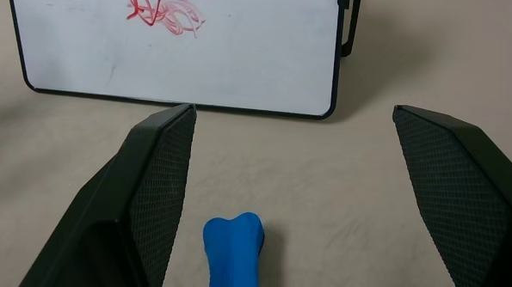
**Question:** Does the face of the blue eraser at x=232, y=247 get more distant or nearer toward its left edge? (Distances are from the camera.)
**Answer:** more distant

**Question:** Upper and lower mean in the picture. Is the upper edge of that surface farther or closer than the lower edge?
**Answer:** farther

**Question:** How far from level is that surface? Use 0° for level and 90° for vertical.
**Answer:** 7°

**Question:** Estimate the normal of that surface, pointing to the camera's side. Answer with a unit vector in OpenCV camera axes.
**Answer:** x=-0.18, y=-0.57, z=-0.80

